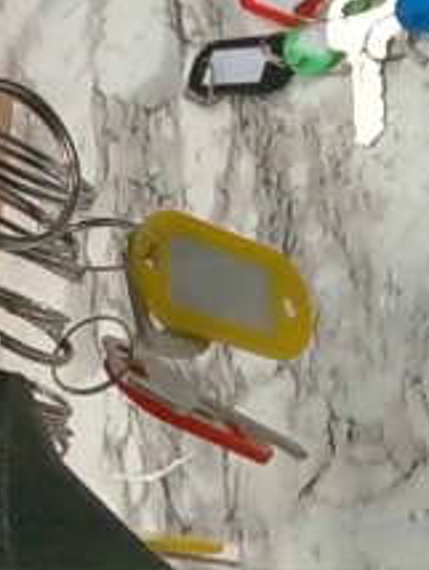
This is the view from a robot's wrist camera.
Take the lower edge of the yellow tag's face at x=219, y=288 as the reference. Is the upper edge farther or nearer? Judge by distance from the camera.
farther

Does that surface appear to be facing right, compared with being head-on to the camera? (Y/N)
Y

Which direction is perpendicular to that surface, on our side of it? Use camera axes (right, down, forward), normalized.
[0.74, -0.14, -0.66]

